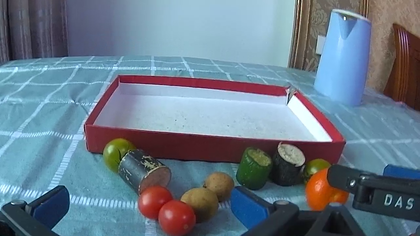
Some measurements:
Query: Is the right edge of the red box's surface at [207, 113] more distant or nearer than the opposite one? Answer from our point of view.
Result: More distant.
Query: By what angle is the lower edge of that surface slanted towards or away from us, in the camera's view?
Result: Towards by 65°.
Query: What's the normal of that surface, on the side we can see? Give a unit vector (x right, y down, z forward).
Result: [0.15, -0.89, -0.44]
